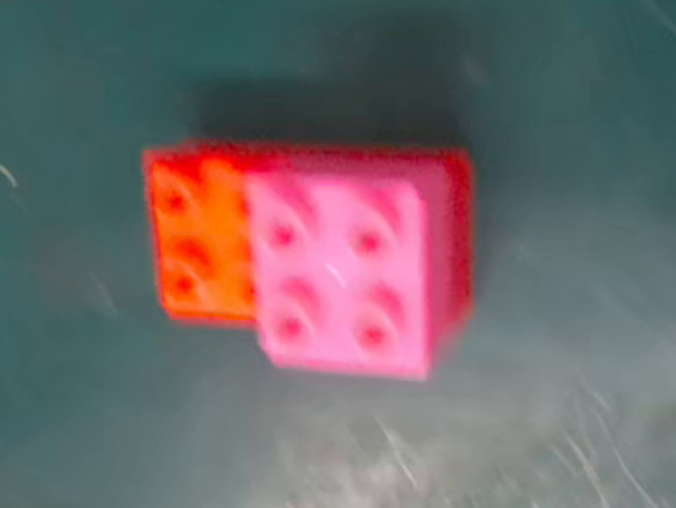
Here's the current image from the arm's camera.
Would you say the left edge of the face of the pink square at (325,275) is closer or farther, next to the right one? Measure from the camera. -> Farther.
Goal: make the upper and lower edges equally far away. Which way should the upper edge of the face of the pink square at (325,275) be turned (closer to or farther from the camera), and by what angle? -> Turn it farther from the camera by 11°.
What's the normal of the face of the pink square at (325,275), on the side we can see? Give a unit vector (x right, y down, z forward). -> [-0.29, 0.16, -0.94]
